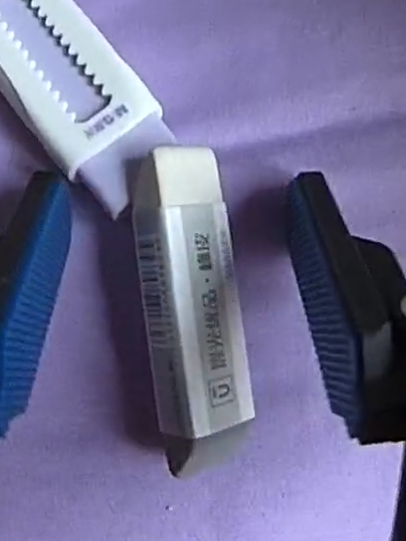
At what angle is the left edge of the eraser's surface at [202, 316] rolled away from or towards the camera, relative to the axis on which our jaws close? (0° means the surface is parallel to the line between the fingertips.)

32° towards the camera

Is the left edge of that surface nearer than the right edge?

Yes

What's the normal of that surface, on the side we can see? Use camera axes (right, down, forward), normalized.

[0.56, -0.03, -0.83]

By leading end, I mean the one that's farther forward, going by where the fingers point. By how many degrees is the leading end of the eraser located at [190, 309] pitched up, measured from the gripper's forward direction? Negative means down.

55

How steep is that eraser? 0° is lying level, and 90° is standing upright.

7°

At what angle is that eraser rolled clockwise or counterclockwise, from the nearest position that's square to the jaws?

10° counterclockwise

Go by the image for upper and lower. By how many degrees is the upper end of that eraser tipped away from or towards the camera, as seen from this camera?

7° towards the camera

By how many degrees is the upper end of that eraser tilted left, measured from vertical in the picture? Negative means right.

8

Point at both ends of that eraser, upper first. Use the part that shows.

[168, 144] and [214, 470]

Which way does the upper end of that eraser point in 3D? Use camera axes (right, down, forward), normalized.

[-0.14, -0.99, -0.05]

